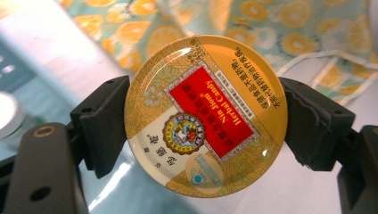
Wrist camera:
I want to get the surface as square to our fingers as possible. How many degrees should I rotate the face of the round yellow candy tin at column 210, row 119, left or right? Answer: turn it right by 1 deg
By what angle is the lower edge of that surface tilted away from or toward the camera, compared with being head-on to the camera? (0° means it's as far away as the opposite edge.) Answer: away by 5 deg
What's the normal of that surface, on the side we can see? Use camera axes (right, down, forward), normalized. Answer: x=-0.01, y=0.03, z=-1.00
